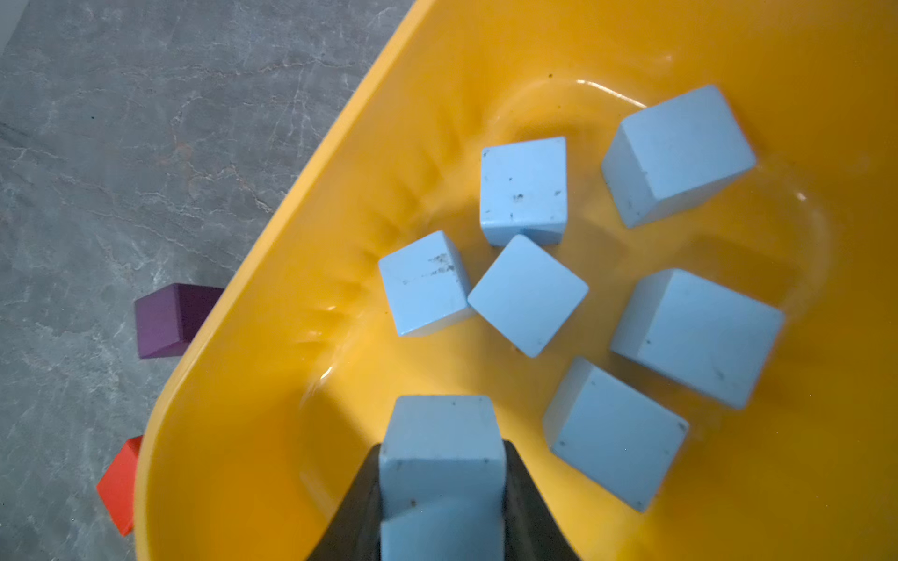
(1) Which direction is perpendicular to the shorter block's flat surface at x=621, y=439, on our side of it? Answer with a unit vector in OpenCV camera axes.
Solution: (-0.20, -0.08, -0.98)
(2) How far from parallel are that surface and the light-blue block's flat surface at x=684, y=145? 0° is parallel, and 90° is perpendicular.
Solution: 3°.
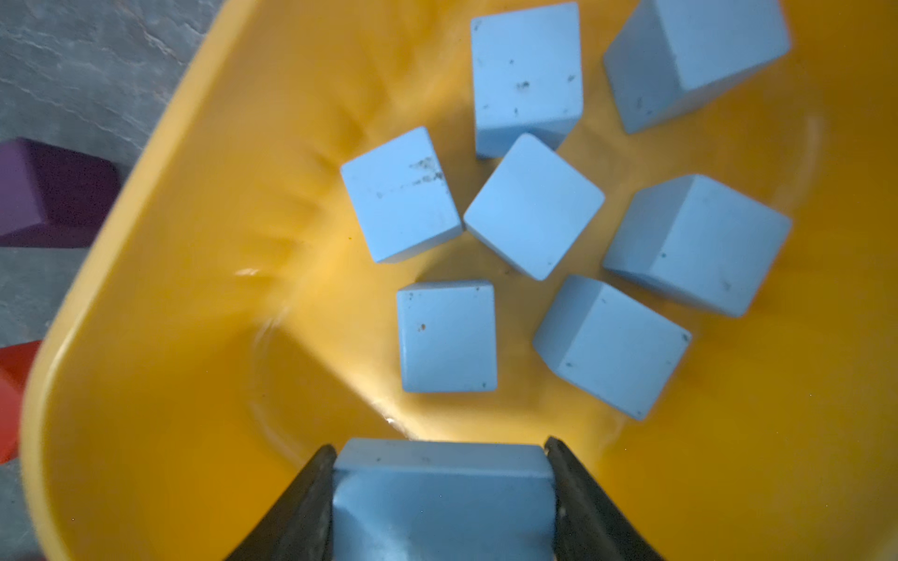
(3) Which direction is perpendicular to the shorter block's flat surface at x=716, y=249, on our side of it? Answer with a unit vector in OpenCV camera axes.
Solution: (-0.03, 0.10, -0.99)
